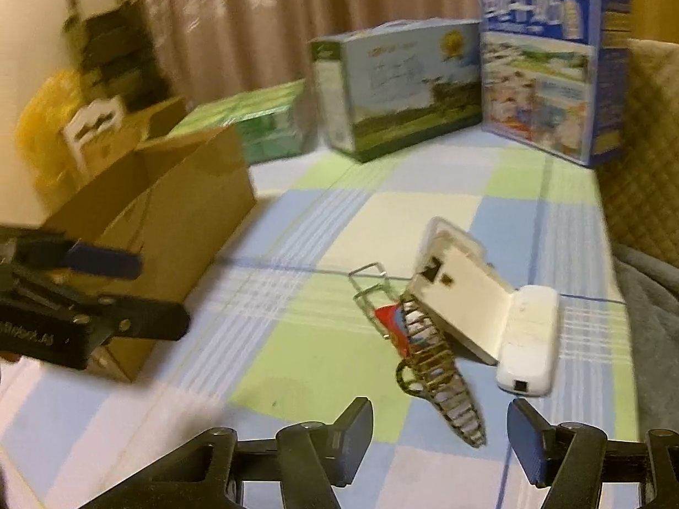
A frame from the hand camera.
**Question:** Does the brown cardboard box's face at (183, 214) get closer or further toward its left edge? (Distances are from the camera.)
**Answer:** Closer.

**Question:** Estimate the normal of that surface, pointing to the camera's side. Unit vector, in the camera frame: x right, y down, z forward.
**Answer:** (0.95, 0.01, -0.31)

